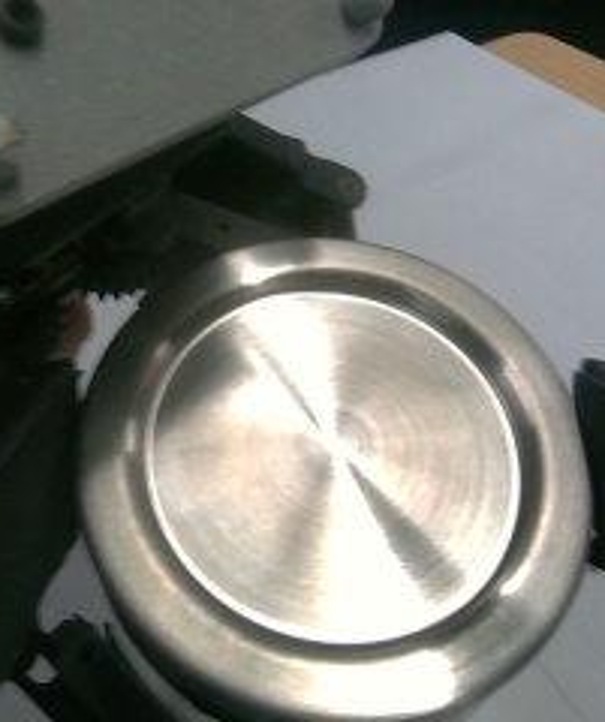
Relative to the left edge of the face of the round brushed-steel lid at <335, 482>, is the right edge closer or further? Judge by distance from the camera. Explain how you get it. Normal (right, down, forward): x=0.12, y=-0.44, z=-0.89
Result: Further
